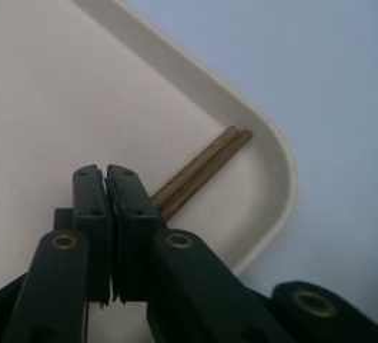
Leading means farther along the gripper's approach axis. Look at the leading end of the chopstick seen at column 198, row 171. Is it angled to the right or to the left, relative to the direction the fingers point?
right
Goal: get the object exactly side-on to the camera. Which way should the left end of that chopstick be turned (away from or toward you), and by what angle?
turn it away from me by 30 degrees
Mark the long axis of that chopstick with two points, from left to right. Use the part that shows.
column 156, row 210 and column 245, row 128
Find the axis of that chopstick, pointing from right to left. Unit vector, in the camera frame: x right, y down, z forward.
[-0.63, 0.61, -0.47]
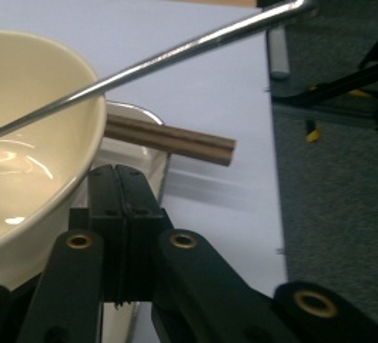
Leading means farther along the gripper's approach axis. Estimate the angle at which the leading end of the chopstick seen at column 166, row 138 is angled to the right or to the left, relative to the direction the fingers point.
left by 69 degrees
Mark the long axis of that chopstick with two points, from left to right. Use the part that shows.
column 105, row 125 and column 232, row 153
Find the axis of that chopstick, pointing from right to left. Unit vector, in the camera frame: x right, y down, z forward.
[-0.97, -0.25, -0.02]
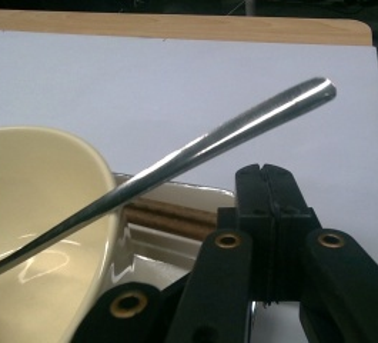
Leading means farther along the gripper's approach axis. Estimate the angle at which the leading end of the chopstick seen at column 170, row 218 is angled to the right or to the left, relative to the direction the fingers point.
left by 68 degrees
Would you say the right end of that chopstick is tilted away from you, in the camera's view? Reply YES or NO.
NO
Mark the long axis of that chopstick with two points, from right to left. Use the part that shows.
column 215, row 228 and column 123, row 208
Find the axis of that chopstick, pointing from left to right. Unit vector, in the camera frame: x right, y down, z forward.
[0.87, 0.13, -0.48]
